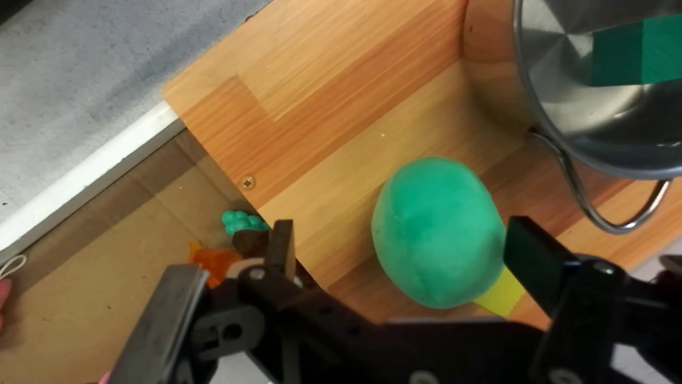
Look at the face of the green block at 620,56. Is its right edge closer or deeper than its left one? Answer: closer
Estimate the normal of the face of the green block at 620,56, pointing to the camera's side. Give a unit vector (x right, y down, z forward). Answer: [-0.97, 0.19, -0.15]
